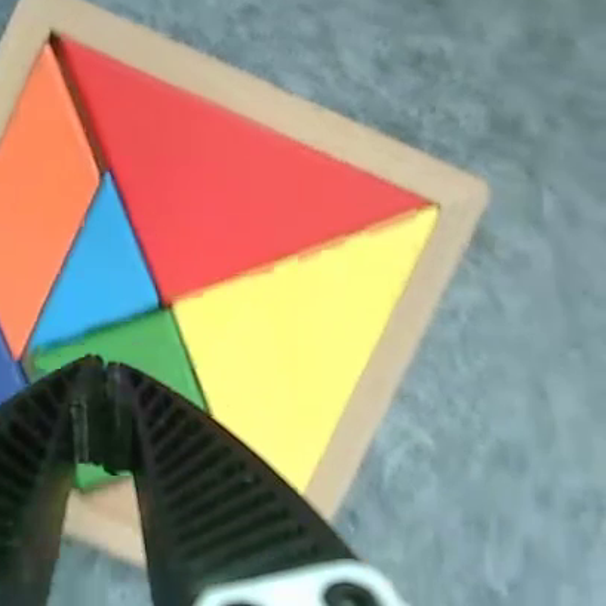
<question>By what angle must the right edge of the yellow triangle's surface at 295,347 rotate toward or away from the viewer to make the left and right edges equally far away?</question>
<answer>turn it toward the viewer by 15 deg</answer>
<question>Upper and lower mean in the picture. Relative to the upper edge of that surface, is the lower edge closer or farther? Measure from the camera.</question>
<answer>farther</answer>
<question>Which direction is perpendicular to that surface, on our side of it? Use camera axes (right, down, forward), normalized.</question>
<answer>[0.27, 0.15, -0.95]</answer>
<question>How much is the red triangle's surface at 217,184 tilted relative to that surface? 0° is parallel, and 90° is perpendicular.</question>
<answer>2 deg</answer>
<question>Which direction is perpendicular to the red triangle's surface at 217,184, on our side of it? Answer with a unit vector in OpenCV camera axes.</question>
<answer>[0.24, 0.13, -0.96]</answer>
